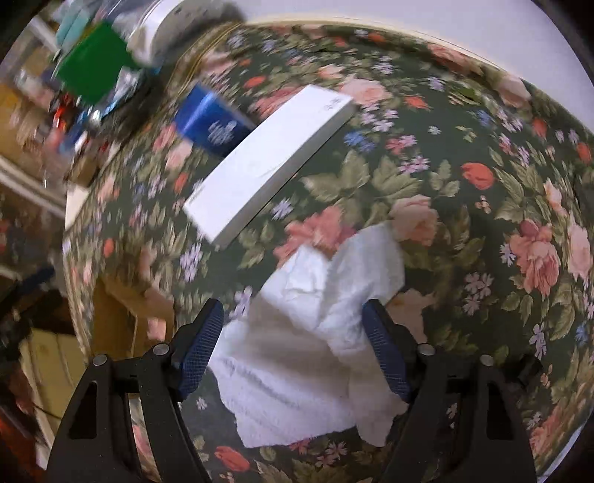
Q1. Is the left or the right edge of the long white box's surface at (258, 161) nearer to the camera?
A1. Right.

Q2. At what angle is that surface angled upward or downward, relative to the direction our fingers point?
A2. Up by 31 degrees.

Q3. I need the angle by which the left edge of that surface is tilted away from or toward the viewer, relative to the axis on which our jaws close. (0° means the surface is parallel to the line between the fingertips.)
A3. Away by 18 degrees.

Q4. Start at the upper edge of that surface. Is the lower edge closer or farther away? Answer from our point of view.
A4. Closer.

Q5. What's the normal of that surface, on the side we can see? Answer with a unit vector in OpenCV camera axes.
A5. [-0.28, -0.29, -0.92]

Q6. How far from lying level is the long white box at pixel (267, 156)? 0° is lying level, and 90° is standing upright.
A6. 1 degree.

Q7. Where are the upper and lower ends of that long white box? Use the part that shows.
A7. (341, 87) and (200, 234)

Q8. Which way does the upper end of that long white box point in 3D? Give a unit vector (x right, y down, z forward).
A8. [0.66, -0.75, 0.03]

